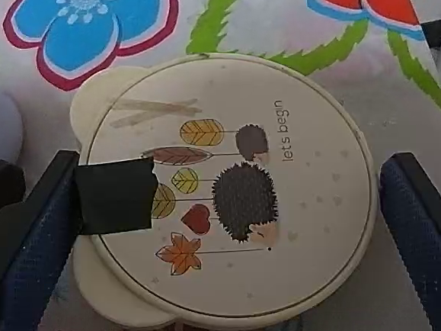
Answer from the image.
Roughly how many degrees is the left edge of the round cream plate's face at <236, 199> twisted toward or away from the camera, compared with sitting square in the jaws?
toward by 6°

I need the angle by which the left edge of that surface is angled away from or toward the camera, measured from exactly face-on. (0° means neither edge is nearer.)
toward by 6°

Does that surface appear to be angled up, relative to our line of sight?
yes

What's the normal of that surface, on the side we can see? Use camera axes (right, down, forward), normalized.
(0.07, -0.41, -0.91)

